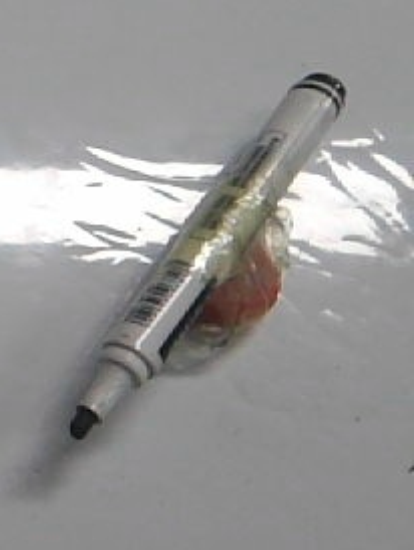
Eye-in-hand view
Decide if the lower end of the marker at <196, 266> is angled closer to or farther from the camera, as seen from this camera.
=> Closer to the camera
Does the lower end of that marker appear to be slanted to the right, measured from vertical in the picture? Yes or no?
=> No
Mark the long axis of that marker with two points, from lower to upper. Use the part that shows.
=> <72, 435> and <334, 78>
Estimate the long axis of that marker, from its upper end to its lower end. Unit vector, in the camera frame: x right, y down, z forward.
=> (-0.45, 0.69, -0.56)
